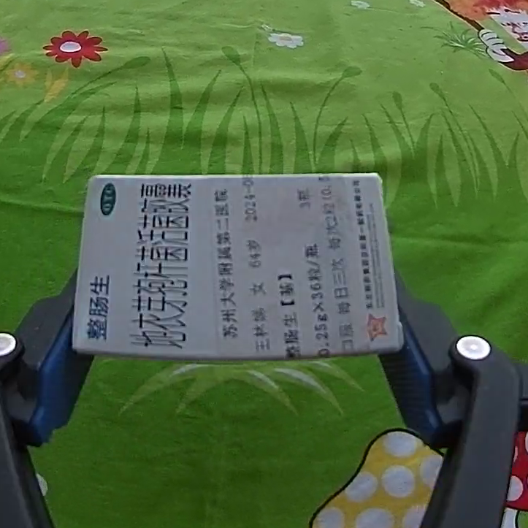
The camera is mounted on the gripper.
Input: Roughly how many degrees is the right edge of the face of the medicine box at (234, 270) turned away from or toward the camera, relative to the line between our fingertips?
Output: 0 deg
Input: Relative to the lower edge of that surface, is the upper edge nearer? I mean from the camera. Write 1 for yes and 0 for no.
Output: 0
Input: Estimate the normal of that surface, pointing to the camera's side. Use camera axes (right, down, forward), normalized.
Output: (0.05, -0.25, -0.97)
